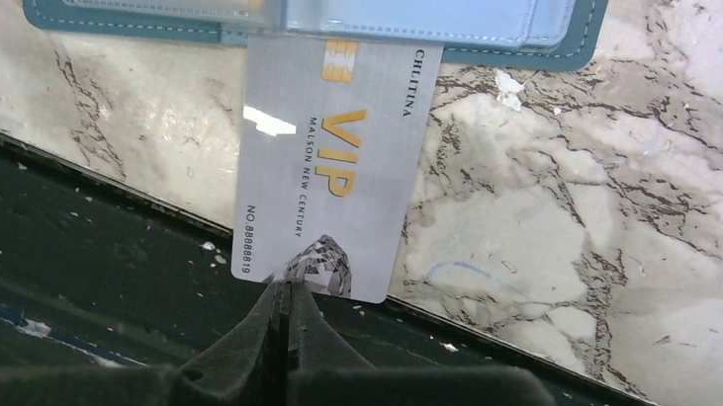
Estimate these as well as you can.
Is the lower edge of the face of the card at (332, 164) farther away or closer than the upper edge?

farther away

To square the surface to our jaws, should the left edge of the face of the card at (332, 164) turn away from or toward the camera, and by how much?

turn it 6 degrees toward the camera

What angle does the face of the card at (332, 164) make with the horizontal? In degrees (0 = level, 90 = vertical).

0 degrees

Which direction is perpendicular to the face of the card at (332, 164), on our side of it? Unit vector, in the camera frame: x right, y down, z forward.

x=0.02, y=0.28, z=-0.96

